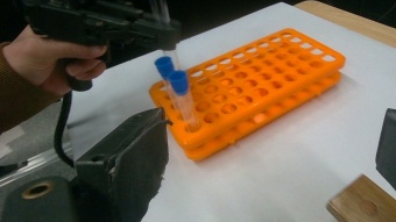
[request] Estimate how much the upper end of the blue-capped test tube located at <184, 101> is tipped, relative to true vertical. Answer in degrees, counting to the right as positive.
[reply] 3
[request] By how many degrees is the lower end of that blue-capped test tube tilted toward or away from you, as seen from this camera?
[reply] 45 degrees away
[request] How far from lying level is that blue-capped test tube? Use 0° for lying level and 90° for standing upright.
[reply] 84 degrees
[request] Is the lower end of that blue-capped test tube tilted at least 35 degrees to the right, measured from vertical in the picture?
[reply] no
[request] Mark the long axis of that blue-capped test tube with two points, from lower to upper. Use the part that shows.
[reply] <193, 131> and <175, 71>
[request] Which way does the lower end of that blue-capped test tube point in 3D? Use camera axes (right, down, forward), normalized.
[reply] [0.16, 0.66, 0.73]
